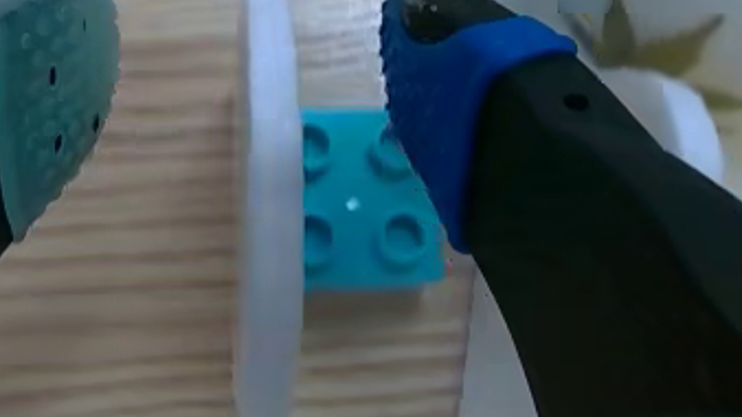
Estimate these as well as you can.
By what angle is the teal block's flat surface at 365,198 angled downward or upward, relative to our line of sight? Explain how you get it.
Normal (right, down, forward): x=0.13, y=-0.13, z=-0.98
Result: Up by 8°.
